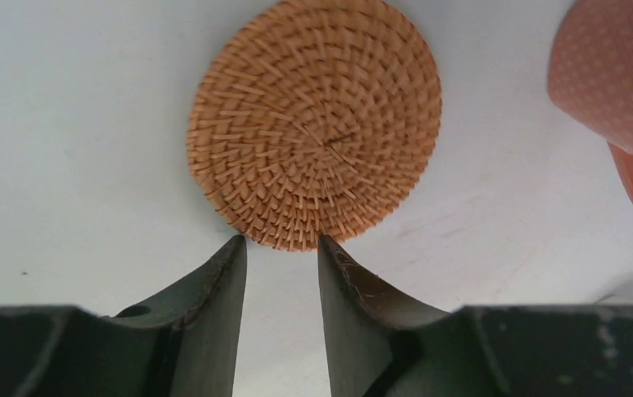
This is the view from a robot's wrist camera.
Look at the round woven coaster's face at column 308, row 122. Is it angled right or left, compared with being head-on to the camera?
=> right
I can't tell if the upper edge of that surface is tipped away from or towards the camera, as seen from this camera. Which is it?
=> towards
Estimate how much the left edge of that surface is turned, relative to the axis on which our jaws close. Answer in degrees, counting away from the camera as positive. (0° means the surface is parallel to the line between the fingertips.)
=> -15
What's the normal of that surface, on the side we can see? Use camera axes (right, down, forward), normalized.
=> x=0.34, y=0.48, z=-0.81
